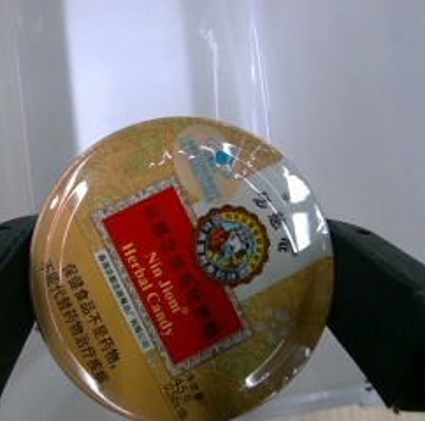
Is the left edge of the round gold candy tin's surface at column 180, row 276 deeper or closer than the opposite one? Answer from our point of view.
closer

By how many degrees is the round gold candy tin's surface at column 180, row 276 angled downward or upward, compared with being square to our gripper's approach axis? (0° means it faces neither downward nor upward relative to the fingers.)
20° up

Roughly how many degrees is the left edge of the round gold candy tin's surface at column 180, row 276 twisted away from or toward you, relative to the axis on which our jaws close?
2° toward

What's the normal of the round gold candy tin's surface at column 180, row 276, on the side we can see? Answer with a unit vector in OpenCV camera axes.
[0.22, -0.03, -0.97]

